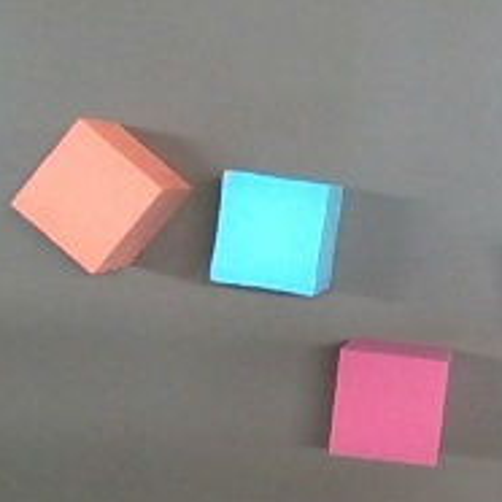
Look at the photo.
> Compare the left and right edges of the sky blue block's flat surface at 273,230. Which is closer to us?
Right
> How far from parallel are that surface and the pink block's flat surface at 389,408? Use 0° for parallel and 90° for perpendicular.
1 degree
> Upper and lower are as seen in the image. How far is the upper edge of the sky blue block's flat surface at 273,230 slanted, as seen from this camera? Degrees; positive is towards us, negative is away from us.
0
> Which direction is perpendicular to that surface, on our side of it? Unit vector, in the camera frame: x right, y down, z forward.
(-0.25, 0.02, -0.97)
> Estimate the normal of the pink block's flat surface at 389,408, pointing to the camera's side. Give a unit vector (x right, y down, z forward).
(-0.24, 0.02, -0.97)
